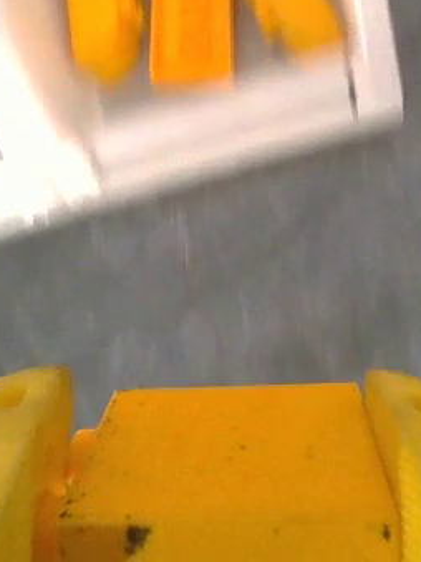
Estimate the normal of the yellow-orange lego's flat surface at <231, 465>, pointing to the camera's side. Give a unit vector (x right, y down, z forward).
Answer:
x=-0.06, y=-0.92, z=-0.39
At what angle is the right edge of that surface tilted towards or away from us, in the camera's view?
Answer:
Towards by 4 deg.
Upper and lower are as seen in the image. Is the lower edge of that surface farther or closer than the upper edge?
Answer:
Closer.
